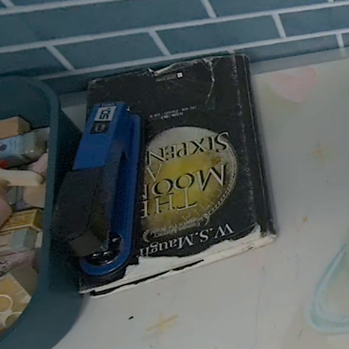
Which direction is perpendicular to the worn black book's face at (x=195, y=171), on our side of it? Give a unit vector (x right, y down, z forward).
[-0.40, -0.47, -0.78]

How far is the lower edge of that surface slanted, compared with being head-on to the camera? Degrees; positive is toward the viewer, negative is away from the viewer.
31

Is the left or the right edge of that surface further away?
Left.

